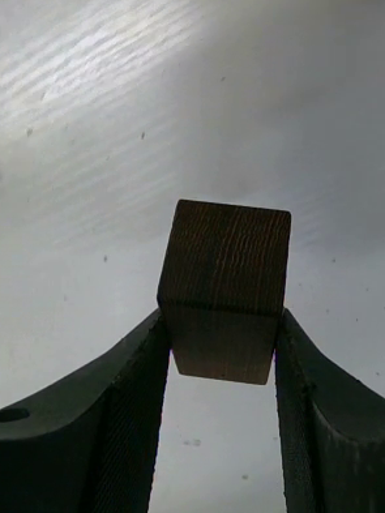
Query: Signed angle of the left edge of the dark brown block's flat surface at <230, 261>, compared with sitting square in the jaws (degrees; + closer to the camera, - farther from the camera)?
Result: 0
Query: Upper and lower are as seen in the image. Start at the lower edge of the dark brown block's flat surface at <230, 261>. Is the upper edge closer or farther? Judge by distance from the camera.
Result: farther
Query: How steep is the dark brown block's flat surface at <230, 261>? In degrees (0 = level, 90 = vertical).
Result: 57°
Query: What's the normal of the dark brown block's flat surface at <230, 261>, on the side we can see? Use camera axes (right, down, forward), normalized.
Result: [-0.08, -0.50, -0.86]
